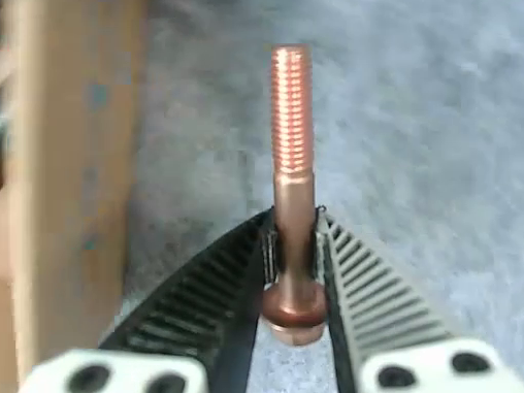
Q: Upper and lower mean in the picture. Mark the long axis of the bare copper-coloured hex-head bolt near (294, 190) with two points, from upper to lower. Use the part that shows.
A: (293, 44) and (296, 345)
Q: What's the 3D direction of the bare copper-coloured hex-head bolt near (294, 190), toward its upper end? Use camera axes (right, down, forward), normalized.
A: [-0.03, -0.94, -0.34]
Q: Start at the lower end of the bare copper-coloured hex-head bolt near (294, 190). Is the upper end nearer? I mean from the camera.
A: Yes
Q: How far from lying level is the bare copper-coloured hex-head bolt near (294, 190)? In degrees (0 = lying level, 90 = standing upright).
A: 8°
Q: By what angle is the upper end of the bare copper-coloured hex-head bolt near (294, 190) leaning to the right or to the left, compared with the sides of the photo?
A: 1° left
